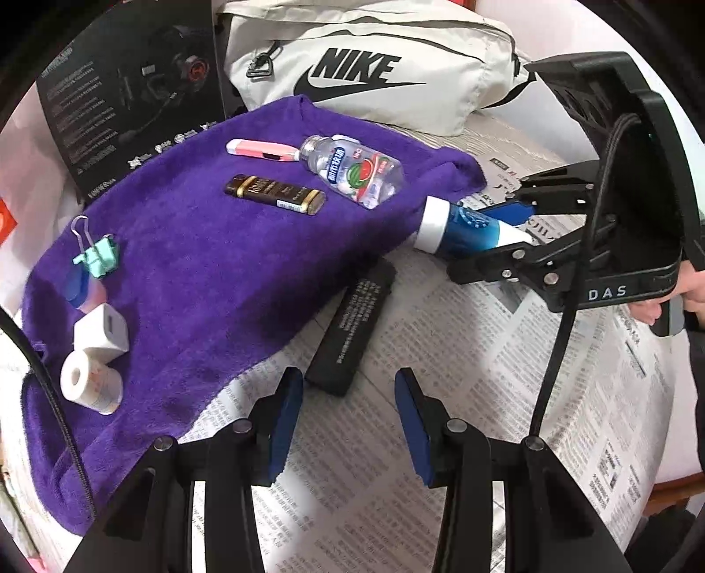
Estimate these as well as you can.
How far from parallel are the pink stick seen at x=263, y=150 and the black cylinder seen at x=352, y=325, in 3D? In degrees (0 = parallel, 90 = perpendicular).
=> 86°.
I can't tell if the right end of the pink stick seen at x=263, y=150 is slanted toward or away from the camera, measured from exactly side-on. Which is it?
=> Toward.
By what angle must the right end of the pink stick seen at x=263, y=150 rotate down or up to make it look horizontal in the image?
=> Turn it 8° up.
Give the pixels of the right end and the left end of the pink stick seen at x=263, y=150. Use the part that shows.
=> x=299, y=156 and x=225, y=145
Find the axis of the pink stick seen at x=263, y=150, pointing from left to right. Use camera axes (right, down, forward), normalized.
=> x=0.94, y=0.34, z=-0.09
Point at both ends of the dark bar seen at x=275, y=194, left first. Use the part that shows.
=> x=225, y=183 and x=324, y=207
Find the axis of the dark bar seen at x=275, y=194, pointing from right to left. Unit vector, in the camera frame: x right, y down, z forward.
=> x=-0.93, y=-0.34, z=0.15
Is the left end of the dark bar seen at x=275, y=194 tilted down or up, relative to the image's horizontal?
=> Up.
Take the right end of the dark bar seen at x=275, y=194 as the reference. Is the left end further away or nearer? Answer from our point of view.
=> Further away.
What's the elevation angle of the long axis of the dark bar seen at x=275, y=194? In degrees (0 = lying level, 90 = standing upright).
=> 0°.
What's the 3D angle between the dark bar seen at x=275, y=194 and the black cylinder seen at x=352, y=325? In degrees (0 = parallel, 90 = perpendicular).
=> 88°.
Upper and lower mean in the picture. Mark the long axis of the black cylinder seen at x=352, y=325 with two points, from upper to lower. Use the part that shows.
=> x=385, y=259 and x=320, y=392
